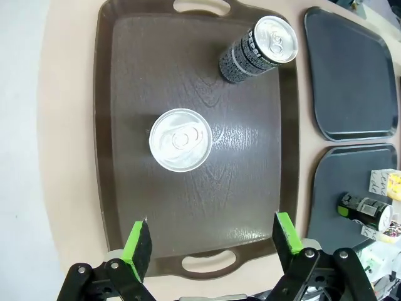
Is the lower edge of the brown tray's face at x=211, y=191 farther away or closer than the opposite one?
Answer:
Farther away
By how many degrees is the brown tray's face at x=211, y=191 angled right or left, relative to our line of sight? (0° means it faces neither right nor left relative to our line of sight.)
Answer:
Right by 18 deg
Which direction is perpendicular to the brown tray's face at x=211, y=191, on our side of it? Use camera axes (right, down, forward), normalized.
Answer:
x=0.25, y=0.09, z=-0.96
